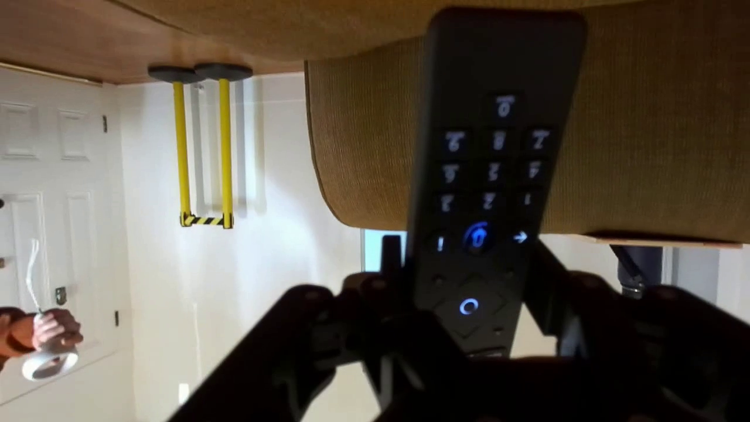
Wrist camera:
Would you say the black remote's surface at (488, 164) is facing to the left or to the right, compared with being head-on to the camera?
right
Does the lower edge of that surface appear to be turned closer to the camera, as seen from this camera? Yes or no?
no
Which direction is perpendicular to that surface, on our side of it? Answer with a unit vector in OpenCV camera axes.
[0.15, 0.40, -0.90]
